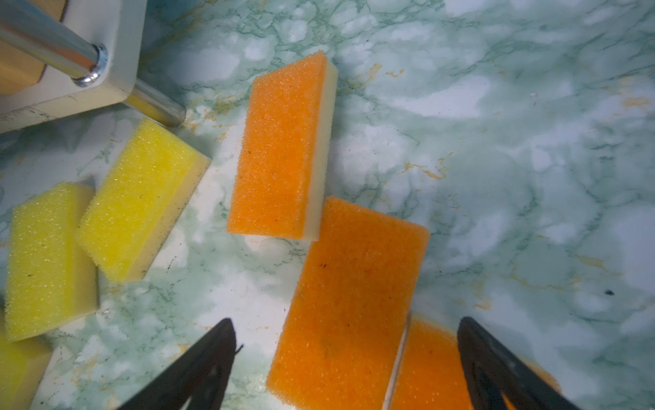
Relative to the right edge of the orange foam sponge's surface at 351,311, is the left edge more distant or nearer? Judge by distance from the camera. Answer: more distant
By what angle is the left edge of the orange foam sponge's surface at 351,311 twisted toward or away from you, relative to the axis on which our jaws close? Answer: away by 16°
